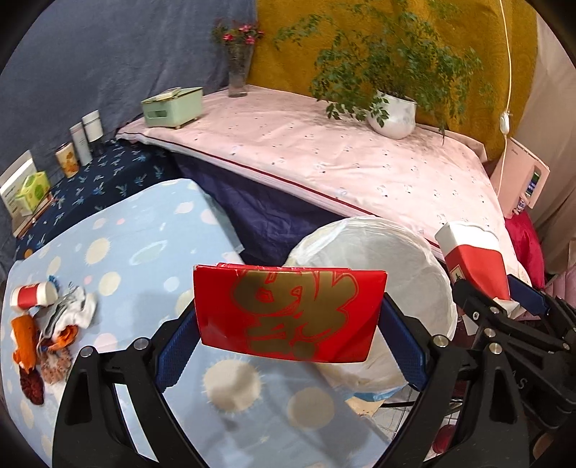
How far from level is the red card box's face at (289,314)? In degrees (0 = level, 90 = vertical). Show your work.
Normal (right, down, forward): [-0.02, 0.10, -0.99]
Up: [0.01, -0.66, -0.75]
Result: 47 degrees
